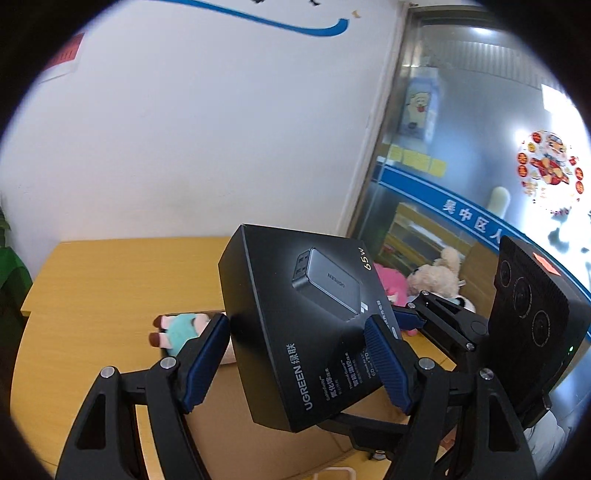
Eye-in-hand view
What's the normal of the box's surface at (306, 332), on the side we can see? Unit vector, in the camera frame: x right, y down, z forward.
x=0.53, y=-0.48, z=-0.70

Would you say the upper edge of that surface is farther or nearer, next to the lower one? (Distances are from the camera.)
farther

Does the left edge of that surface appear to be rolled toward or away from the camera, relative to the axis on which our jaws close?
toward

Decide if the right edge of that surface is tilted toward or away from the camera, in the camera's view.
away

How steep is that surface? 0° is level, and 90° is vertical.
34 deg

